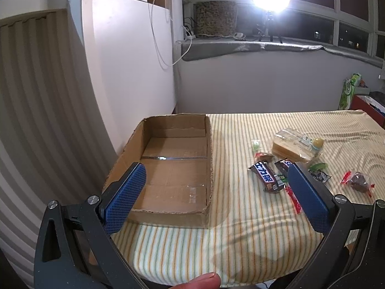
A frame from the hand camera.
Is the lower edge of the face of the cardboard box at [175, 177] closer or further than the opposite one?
Closer

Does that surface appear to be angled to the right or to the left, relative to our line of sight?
Left

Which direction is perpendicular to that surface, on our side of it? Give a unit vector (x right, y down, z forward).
[-0.11, -0.79, -0.61]

